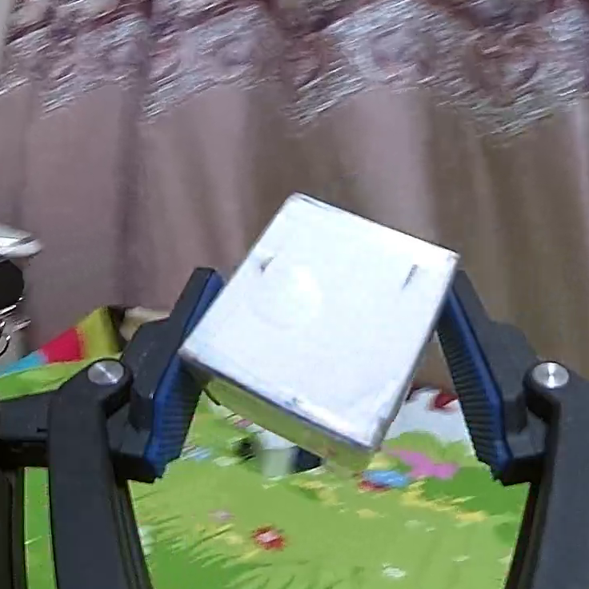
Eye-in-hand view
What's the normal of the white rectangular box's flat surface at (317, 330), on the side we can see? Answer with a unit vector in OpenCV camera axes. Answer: [-0.04, -0.45, -0.89]
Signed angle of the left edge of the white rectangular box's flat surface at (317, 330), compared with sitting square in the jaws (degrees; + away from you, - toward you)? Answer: -1
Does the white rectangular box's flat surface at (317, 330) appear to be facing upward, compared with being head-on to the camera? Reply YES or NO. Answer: YES
